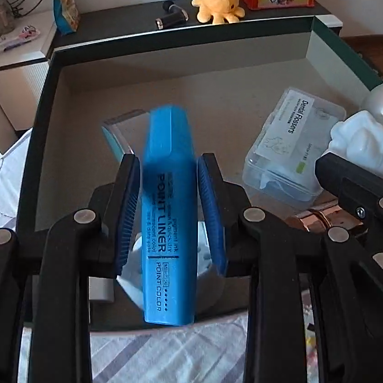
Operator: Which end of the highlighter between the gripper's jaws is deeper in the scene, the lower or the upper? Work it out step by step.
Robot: Ends: lower <171, 325>; upper <170, 105>
Axis, upper to lower (right, down, forward): x=0.04, y=0.97, z=-0.25
Result: the upper end
